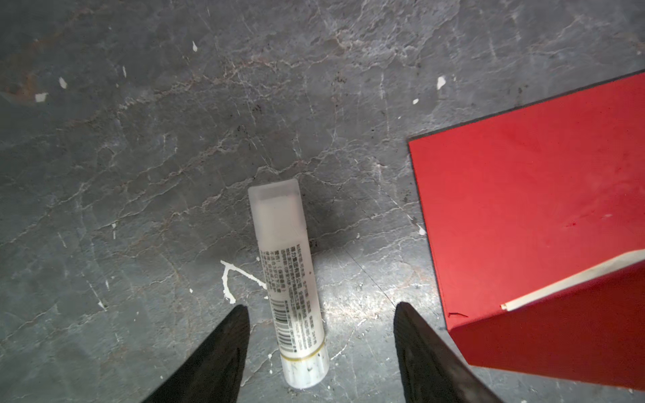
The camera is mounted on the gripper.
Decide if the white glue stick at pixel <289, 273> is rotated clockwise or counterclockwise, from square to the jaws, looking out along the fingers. Counterclockwise.
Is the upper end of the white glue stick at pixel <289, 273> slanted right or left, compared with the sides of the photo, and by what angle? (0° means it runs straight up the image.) Left by 10 degrees.
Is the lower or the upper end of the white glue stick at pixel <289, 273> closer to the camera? Upper.
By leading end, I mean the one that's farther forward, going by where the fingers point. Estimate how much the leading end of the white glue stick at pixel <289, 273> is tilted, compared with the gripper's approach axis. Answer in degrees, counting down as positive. -70
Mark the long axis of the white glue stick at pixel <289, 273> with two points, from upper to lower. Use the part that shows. <273, 182> and <309, 386>
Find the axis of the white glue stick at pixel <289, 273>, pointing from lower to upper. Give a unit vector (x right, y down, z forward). x=-0.16, y=-0.97, z=-0.15
